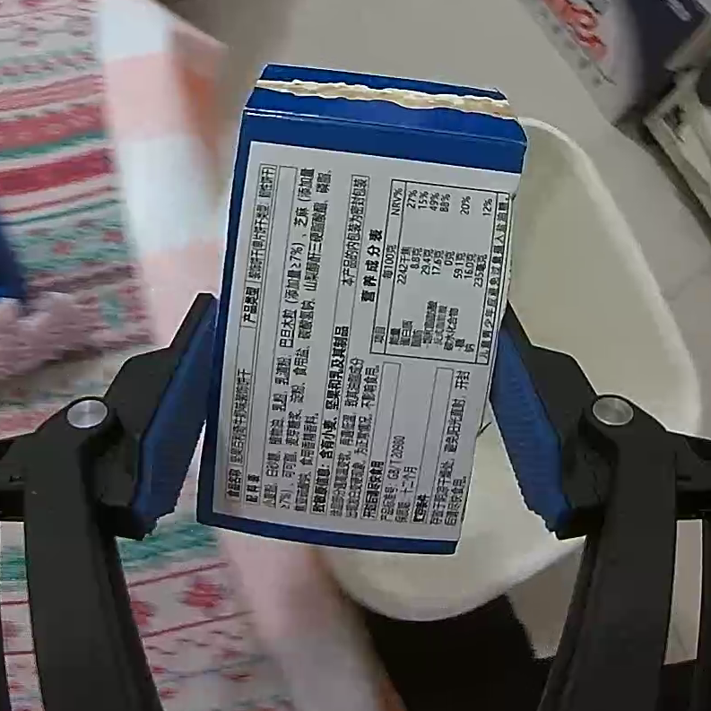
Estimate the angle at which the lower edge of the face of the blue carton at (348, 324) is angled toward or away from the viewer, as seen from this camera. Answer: Away from the viewer by 9°.
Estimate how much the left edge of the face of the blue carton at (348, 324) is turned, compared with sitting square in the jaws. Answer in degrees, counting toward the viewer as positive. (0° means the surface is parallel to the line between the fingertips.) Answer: 0
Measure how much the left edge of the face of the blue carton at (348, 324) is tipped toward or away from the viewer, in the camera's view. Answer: Toward the viewer by 1°.
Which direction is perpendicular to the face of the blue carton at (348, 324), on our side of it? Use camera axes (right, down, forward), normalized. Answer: (0.02, 0.22, -0.98)
